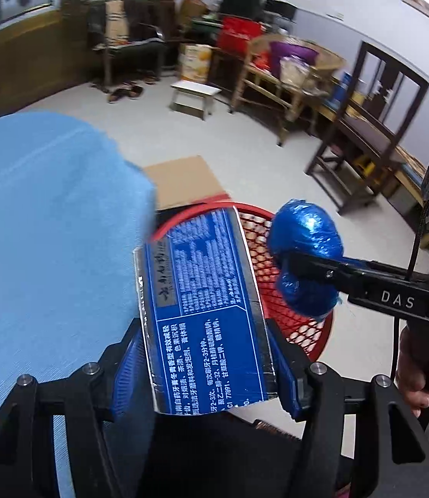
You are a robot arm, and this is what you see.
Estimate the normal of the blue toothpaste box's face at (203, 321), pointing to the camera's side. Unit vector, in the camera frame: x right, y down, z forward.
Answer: (-0.17, -0.45, -0.88)
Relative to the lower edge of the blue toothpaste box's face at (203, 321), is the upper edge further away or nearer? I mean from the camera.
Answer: Further away
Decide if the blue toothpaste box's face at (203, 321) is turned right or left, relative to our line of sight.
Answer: Left
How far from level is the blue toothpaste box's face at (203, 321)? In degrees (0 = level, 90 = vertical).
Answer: 21°
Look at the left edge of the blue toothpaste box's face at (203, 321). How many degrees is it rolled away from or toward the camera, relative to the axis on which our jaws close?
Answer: 14° away from the camera
